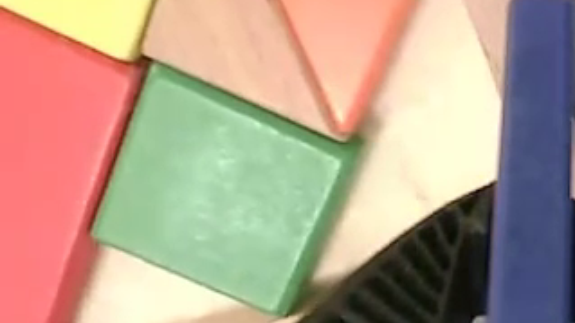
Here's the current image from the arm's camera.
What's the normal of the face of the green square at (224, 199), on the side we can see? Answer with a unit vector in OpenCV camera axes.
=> (-0.35, 0.35, -0.87)
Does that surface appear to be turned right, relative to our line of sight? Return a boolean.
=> False
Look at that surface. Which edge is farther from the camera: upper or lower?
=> The lower edge.
